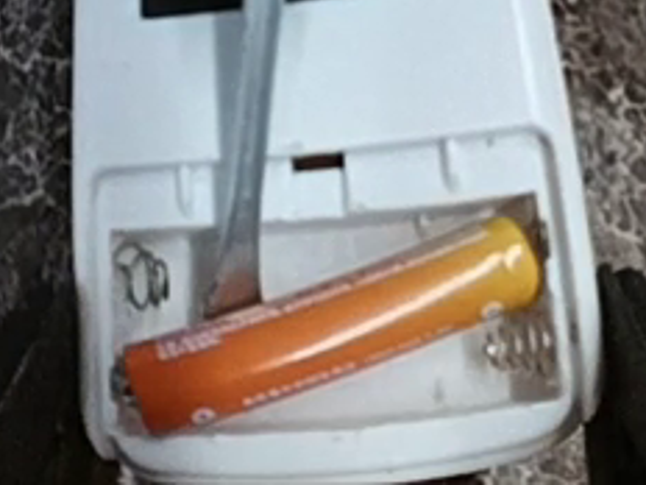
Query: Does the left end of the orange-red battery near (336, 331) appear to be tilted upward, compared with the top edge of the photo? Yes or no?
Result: no
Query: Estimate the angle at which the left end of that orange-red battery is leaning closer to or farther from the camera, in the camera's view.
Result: 0°
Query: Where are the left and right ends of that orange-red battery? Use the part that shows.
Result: (131, 401) and (534, 247)
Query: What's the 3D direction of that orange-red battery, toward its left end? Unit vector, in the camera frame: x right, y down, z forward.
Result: x=-0.93, y=0.37, z=-0.02
